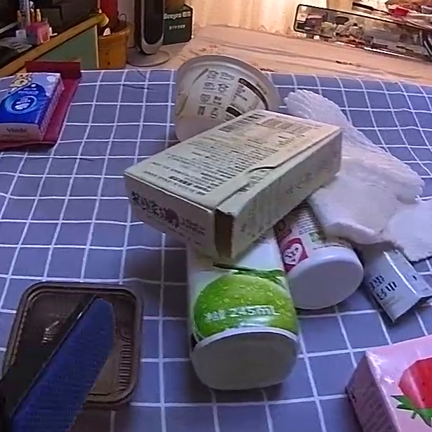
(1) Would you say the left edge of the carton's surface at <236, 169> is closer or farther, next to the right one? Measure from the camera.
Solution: farther
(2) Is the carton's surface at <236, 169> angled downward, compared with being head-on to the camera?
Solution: no
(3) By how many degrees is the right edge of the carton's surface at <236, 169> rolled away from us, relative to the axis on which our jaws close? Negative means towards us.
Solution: -2
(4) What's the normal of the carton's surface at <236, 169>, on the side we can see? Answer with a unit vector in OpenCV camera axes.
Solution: (-0.10, -0.84, -0.53)
